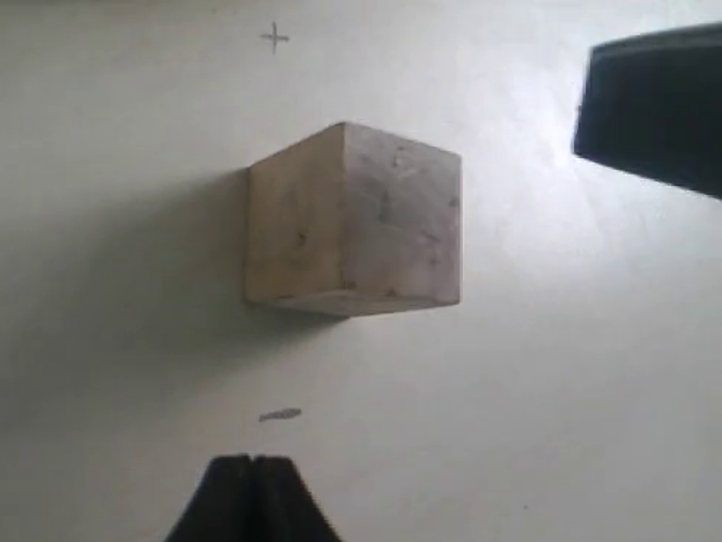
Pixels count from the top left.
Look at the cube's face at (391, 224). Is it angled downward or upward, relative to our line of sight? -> Upward.
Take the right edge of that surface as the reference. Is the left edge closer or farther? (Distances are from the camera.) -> Closer.
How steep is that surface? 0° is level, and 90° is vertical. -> 3 degrees.
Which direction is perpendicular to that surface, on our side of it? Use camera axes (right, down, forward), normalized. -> [0.62, -0.11, -0.78]
